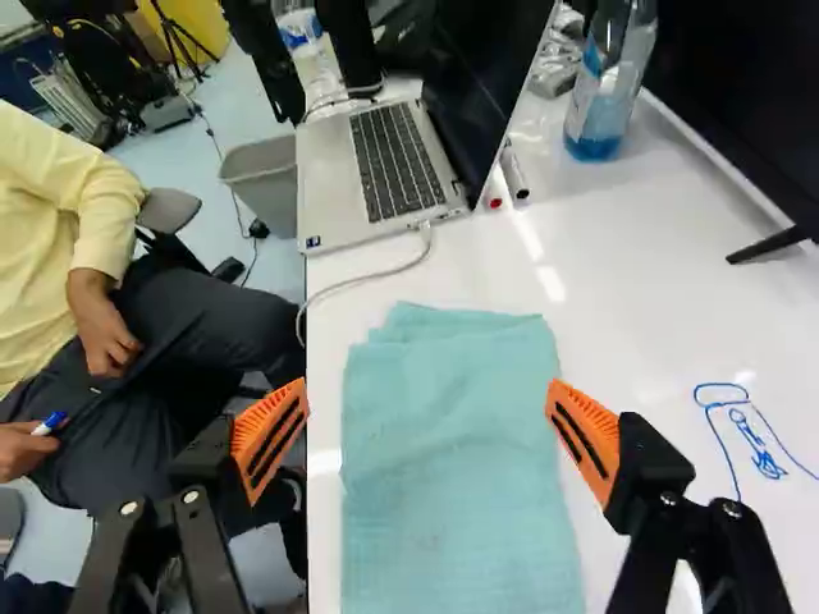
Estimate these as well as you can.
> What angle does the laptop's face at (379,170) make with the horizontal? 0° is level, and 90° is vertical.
0°
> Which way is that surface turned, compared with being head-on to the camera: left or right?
left
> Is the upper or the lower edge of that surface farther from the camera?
upper
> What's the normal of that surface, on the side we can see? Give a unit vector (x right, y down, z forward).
(-0.17, -0.52, -0.83)
